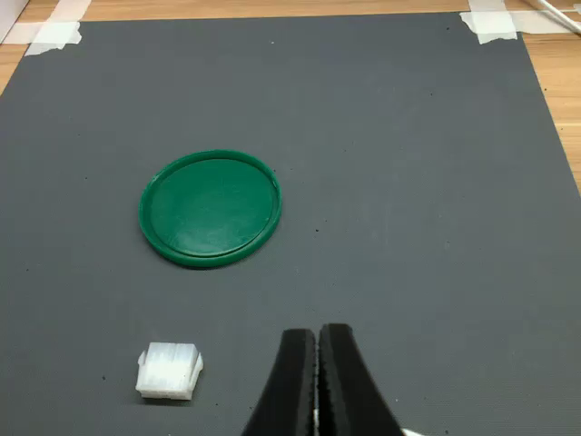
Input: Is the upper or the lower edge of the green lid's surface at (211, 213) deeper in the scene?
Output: the upper edge
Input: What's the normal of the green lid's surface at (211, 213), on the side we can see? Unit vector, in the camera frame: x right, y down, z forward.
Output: x=-0.07, y=-0.62, z=-0.79
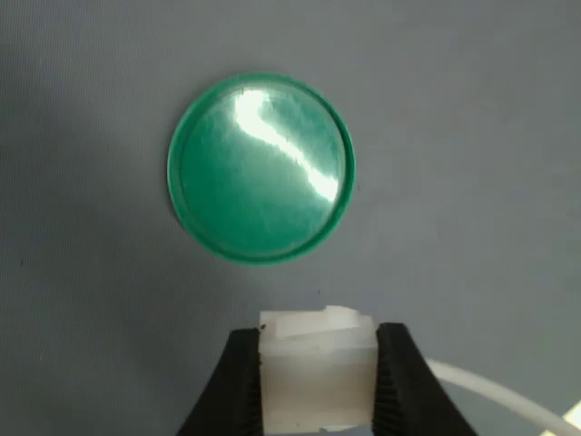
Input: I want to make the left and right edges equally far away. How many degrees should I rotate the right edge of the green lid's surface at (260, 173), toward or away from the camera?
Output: turn it toward the camera by 5°
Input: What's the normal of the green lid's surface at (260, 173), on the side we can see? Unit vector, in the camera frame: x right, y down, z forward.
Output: x=0.14, y=0.20, z=-0.97
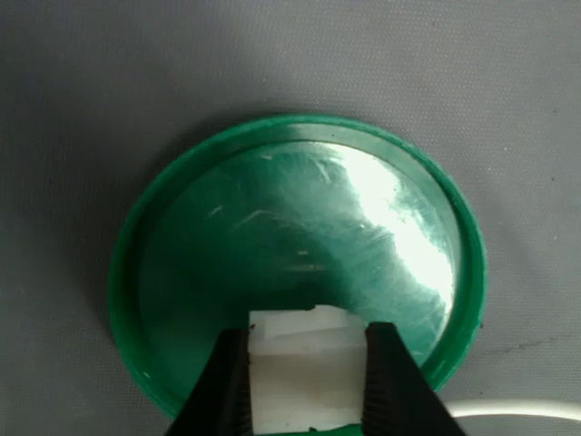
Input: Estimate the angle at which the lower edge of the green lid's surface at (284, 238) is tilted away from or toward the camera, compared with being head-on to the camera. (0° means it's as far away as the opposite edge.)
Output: away from the camera by 21°
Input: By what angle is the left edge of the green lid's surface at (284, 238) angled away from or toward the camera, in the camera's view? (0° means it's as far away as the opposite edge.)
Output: toward the camera by 2°
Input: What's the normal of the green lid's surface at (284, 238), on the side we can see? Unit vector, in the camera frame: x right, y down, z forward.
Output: x=0.04, y=0.32, z=-0.95
